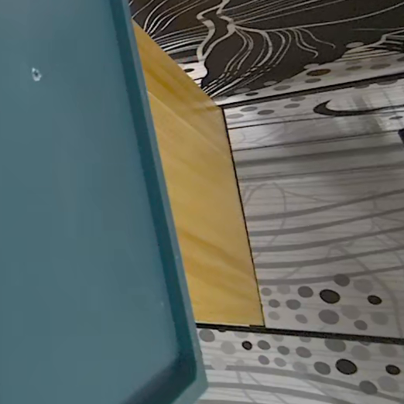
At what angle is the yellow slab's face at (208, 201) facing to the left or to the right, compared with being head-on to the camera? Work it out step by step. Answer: Normal (right, down, forward): (0.97, -0.15, -0.21)
Result: 78 degrees to the right
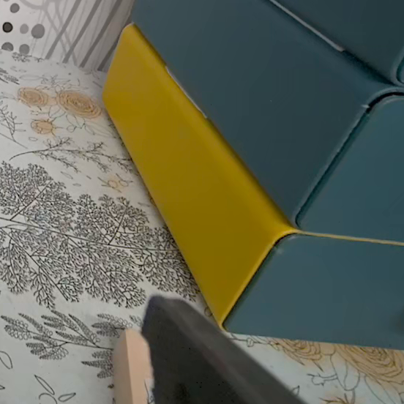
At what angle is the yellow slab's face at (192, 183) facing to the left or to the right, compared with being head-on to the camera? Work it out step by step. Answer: Normal (right, down, forward): (-0.83, -0.02, -0.56)
Result: 57 degrees to the left
